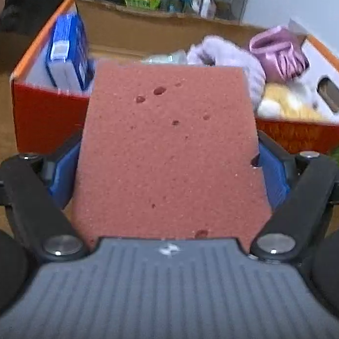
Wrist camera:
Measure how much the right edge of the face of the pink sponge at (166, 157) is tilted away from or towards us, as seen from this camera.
4° away
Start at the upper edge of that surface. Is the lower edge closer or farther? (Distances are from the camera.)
closer
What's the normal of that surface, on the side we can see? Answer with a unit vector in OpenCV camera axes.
x=0.07, y=-0.49, z=-0.87
